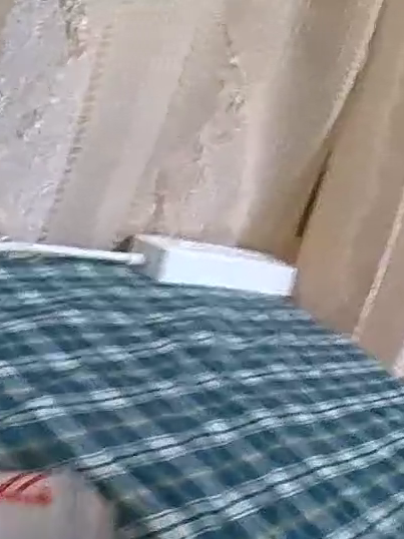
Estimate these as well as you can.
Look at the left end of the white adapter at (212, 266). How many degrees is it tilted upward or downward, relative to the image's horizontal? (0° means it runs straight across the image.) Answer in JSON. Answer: {"direction": "up", "degrees": 9}
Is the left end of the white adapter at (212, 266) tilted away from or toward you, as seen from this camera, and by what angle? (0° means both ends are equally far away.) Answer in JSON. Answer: {"direction": "toward", "degrees": 47}
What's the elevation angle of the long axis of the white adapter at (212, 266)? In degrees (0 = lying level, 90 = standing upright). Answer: 0°
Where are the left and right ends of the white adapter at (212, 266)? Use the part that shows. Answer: (129, 255) and (294, 282)
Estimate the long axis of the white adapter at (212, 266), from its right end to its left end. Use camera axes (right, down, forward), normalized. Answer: x=-0.70, y=-0.08, z=-0.71
